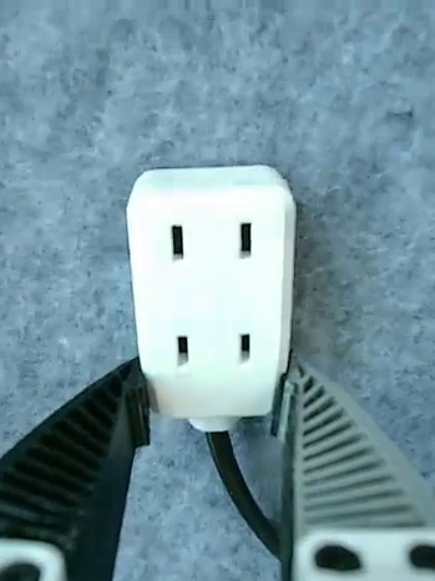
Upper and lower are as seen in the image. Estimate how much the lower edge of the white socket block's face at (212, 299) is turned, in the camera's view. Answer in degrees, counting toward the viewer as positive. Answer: -25
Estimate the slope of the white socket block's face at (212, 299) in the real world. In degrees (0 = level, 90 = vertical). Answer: 3°
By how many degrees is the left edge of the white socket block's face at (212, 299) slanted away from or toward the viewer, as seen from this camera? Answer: away from the viewer by 3°
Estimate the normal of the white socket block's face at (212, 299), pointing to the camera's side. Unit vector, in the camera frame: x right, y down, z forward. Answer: x=-0.04, y=0.40, z=-0.91
